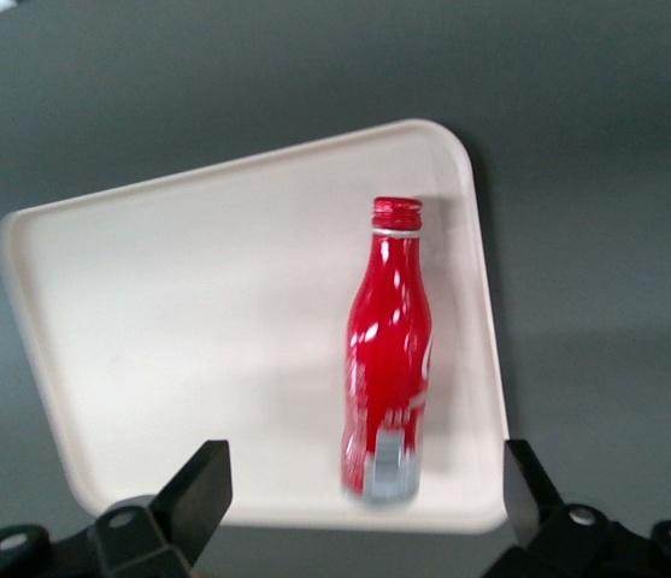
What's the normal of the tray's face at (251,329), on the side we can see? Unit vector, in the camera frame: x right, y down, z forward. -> x=-0.35, y=0.17, z=-0.92
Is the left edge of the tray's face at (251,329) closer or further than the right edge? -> further
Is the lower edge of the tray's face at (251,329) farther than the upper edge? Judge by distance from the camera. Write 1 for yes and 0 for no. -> 1
